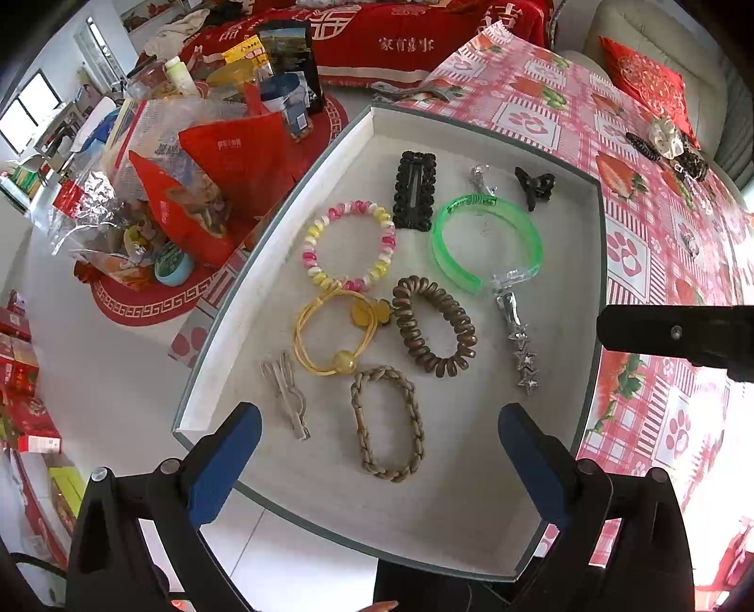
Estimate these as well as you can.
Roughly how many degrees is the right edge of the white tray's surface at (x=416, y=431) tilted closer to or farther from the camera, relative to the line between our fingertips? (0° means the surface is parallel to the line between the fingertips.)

Closer by 3°.

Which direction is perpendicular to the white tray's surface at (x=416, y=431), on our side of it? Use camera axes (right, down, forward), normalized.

[-0.06, -0.34, -0.94]

